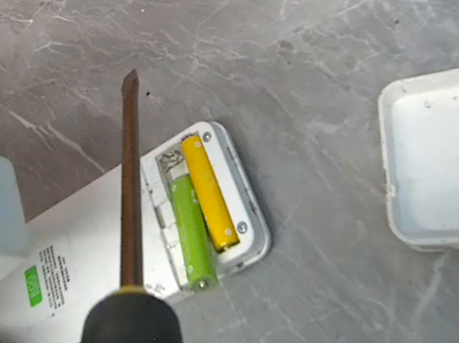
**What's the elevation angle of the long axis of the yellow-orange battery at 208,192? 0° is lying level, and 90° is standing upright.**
9 degrees

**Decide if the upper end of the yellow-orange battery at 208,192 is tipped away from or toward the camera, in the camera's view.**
Away

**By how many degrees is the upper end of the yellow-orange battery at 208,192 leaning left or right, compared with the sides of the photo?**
Left by 20 degrees

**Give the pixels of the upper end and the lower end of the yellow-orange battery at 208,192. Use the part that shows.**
188,137 and 229,249

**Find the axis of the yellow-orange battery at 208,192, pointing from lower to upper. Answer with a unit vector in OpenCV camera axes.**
[-0.35, -0.84, 0.41]

